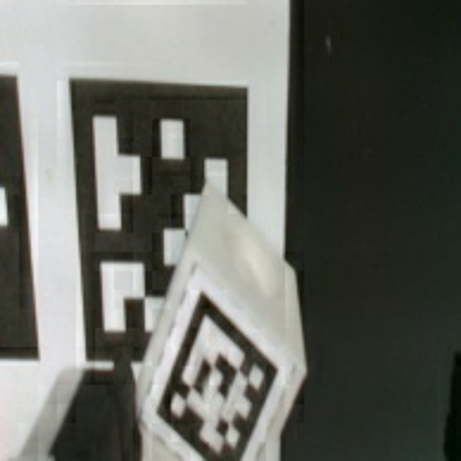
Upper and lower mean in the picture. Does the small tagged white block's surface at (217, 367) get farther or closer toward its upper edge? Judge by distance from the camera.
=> Closer.
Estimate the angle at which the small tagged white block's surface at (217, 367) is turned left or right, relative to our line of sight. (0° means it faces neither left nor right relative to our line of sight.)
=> Left by 7°.
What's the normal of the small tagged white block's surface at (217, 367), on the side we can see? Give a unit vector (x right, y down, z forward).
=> (-0.08, 0.33, -0.94)
